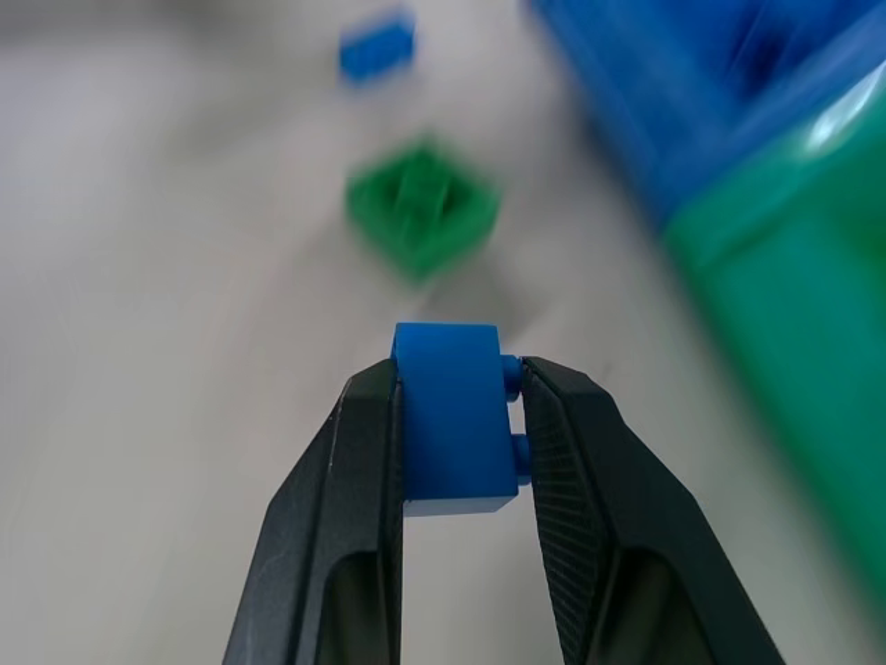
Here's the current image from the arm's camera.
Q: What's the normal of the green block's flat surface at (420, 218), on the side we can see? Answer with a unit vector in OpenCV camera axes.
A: x=0.08, y=-0.46, z=-0.88
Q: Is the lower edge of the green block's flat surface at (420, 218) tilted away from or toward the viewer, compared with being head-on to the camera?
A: toward the viewer
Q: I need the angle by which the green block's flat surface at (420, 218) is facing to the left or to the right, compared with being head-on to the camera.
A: to the right by 4°
